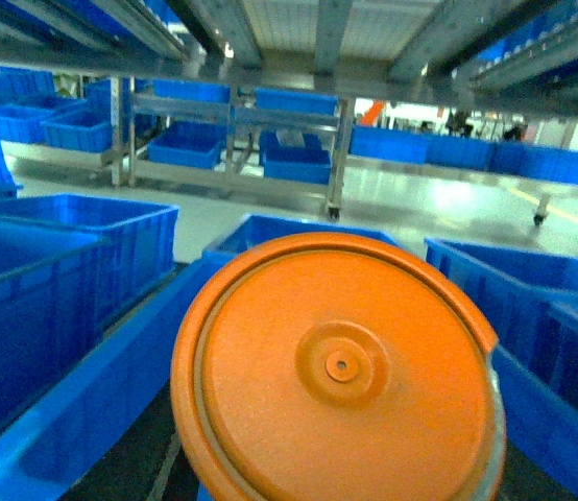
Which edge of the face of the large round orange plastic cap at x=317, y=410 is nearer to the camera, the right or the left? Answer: the left edge
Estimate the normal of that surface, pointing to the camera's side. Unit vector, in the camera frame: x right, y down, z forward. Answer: x=0.10, y=-0.29, z=-0.95
